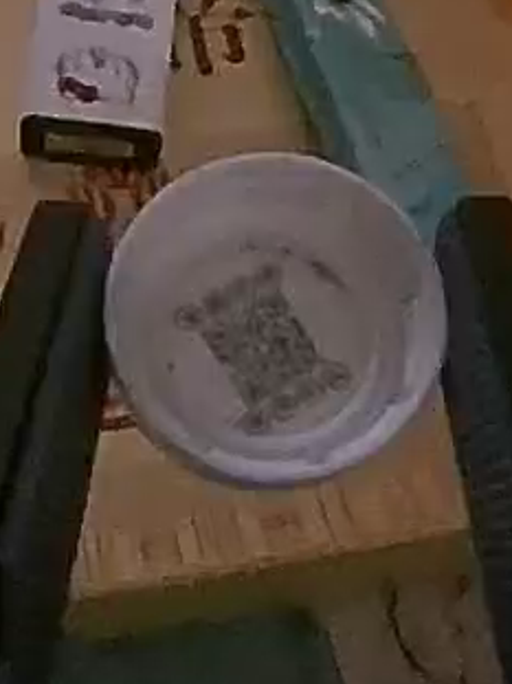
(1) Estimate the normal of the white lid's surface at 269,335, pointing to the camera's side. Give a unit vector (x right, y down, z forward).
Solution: x=0.03, y=-0.18, z=-0.98
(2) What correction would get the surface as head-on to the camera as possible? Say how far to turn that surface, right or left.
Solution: Turn it 2 degrees left
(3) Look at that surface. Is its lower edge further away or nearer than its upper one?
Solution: Nearer
